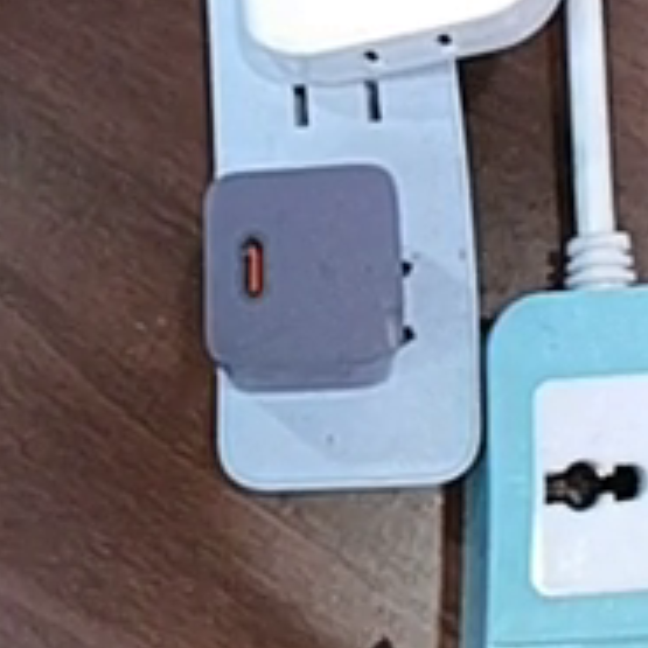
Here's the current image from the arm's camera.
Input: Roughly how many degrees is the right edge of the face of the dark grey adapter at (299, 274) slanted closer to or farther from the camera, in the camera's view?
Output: Closer to the camera by 3°
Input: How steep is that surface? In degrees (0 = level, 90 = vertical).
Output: 1°
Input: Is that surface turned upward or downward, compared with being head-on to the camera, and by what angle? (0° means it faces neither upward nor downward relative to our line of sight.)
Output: Upward by 13°
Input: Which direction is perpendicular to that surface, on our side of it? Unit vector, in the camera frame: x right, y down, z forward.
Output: x=-0.03, y=-0.18, z=-0.98
